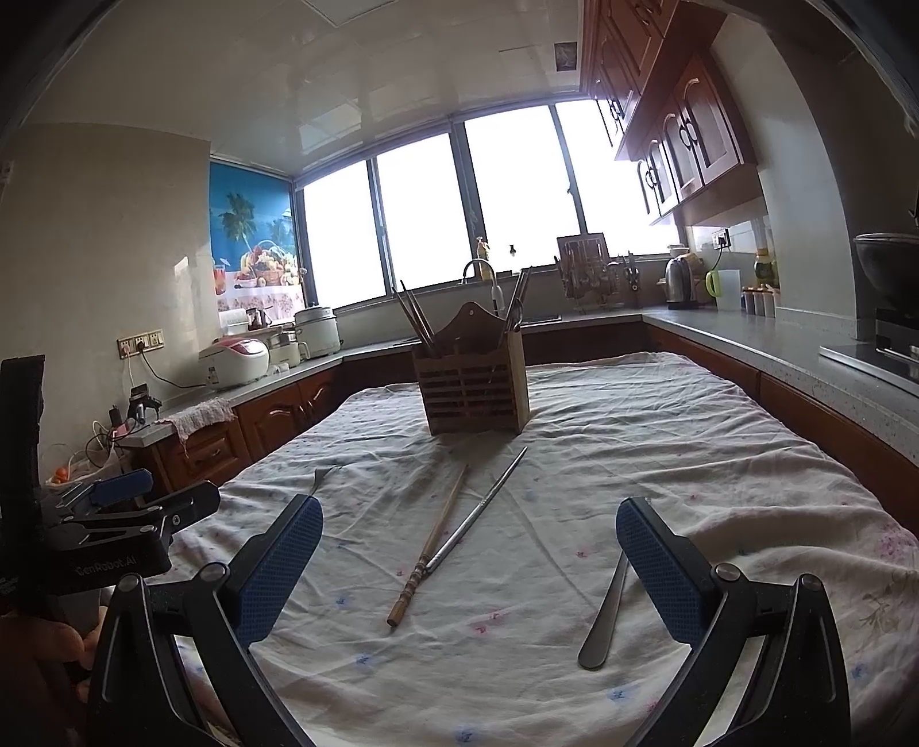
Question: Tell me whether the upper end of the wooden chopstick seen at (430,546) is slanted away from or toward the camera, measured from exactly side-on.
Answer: away from the camera

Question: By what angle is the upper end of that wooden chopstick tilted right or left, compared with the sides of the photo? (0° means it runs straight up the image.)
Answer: 25 deg right

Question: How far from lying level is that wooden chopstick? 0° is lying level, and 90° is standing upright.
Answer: 1 deg

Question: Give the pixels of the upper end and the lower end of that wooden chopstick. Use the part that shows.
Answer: (467,464) and (391,626)

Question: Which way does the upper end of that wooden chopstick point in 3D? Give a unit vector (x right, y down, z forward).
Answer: [0.22, -0.21, 0.95]

